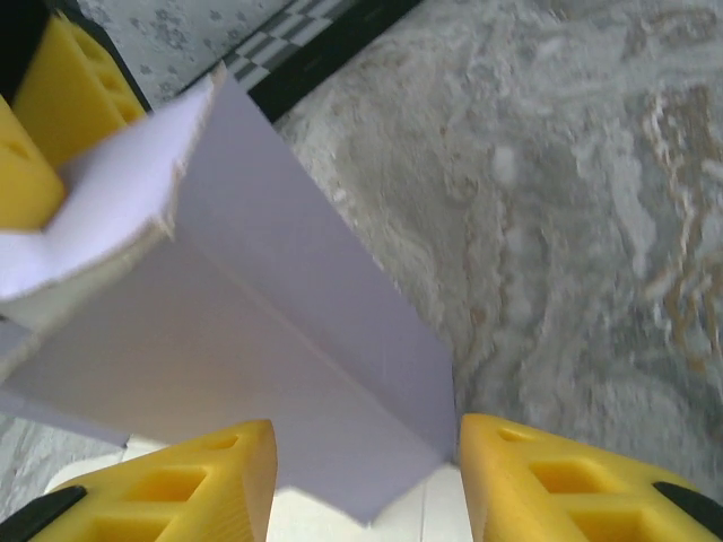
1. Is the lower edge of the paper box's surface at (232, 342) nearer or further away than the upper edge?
Further away.
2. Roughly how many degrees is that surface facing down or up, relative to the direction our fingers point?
17° down.
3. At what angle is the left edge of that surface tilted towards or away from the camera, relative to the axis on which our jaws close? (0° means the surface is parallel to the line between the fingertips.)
16° towards.
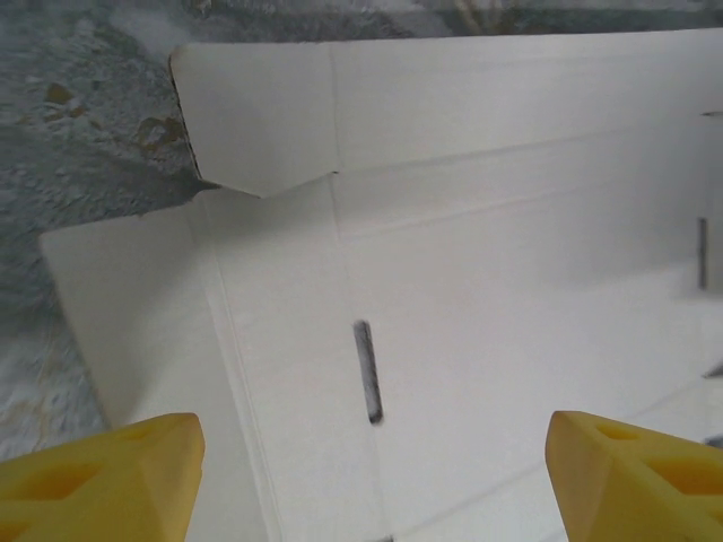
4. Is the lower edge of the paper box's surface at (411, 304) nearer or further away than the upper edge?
Further away.
